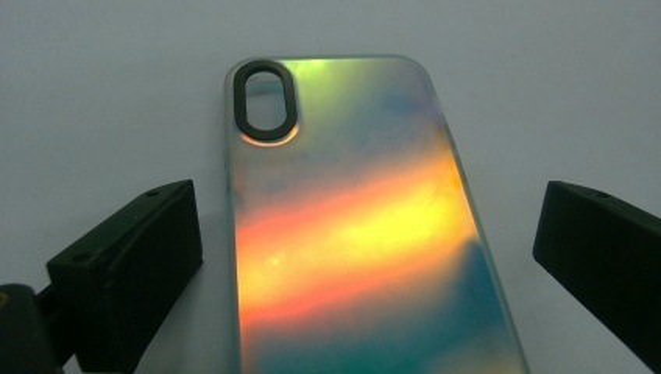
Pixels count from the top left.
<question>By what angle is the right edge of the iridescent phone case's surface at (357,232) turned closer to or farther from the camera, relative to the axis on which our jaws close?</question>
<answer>Farther by 7 degrees.</answer>
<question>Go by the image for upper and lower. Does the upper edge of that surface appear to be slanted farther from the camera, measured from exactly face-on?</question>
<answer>Yes.</answer>
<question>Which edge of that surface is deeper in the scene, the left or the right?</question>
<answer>Right.</answer>
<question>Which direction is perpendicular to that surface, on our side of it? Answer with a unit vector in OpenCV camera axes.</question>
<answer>[0.13, -0.40, -0.91]</answer>
